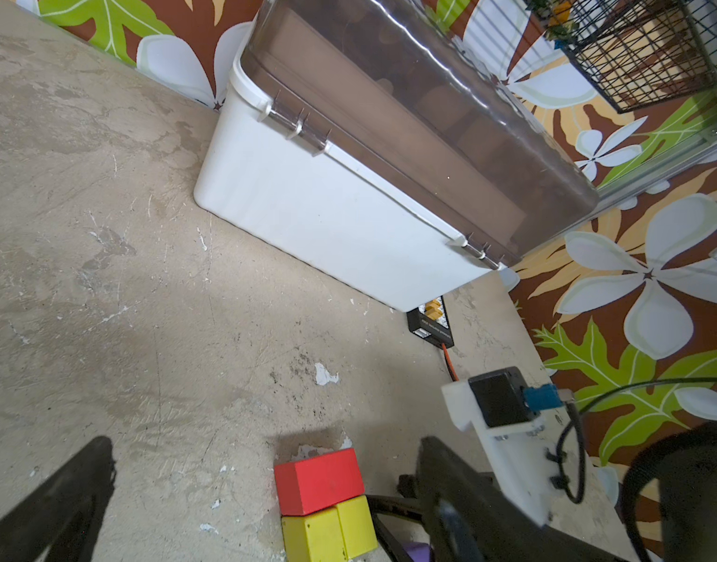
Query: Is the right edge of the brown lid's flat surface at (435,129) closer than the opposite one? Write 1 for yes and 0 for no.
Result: 0
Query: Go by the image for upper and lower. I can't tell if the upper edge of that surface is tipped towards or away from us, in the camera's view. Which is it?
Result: towards us
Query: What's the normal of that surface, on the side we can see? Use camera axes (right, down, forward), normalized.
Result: x=0.10, y=0.74, z=-0.67
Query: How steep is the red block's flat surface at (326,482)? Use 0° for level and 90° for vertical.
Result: 0°
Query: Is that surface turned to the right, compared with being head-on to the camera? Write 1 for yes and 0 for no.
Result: 1
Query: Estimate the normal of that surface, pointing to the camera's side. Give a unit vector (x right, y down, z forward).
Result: x=0.68, y=-0.49, z=-0.55
